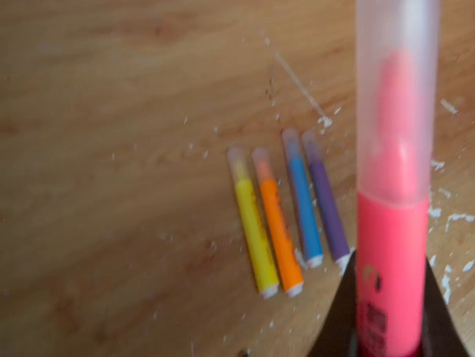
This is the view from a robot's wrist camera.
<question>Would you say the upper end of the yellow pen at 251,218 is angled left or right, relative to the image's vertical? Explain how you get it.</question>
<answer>Ends: upper 233,146; lower 271,296
Result: Left.</answer>
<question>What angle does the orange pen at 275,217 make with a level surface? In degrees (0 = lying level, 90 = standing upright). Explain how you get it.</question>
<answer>Ends: upper 257,147; lower 295,296
Axis, lower to upper (right, down, forward): [-0.21, -0.87, 0.44]
Up: [-0.22, -0.37, -0.90]
Result: 1°.</answer>
